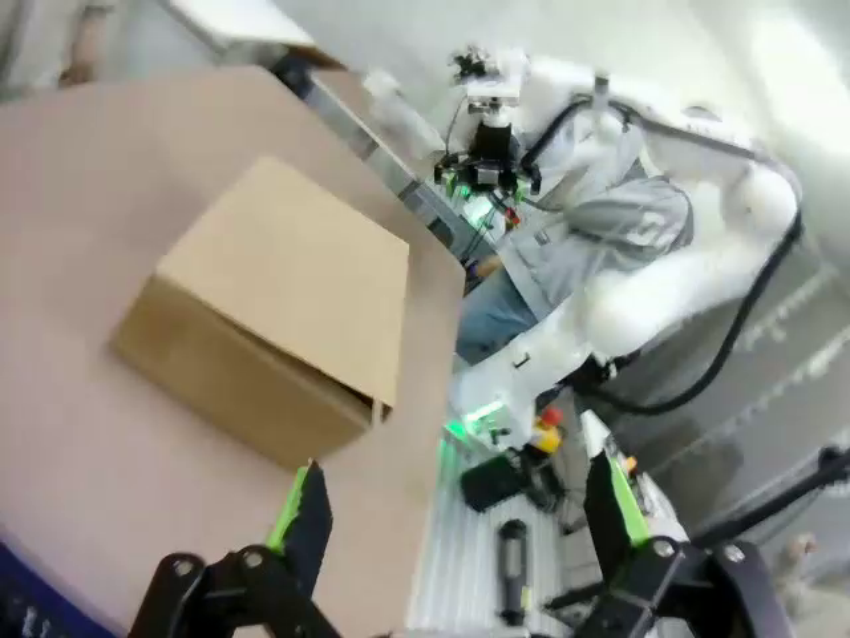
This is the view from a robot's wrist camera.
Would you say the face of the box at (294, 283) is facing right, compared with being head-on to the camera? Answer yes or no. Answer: Yes
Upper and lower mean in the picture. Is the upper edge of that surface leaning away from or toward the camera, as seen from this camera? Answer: Away
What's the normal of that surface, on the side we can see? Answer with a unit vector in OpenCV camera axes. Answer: x=0.61, y=-0.63, z=-0.48
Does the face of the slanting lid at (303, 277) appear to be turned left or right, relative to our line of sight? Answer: Right
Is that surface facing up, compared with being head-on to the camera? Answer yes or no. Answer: Yes
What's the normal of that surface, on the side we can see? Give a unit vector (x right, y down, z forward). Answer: x=0.61, y=-0.63, z=-0.48
